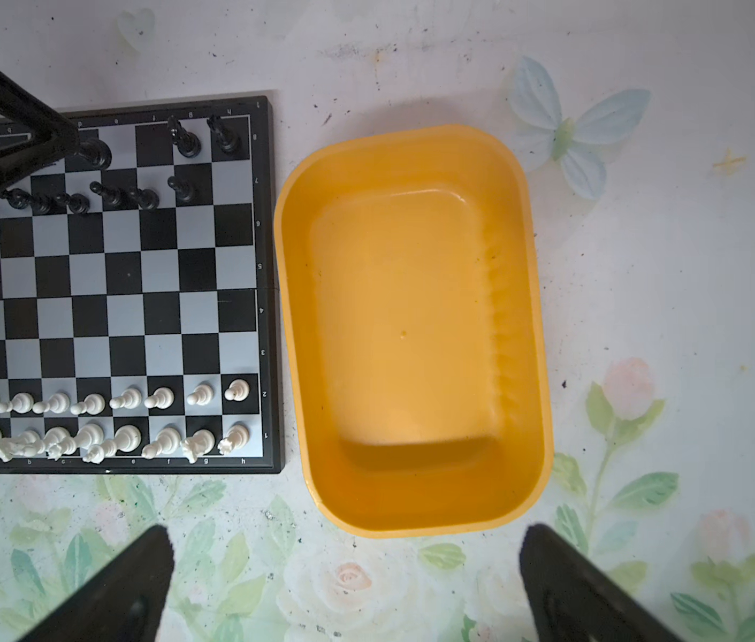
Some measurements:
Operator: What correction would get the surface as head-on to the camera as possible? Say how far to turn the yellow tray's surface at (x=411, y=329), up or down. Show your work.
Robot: Normal (right, down, forward): (0.01, 0.00, -1.00)
Result: turn it 1 degree up
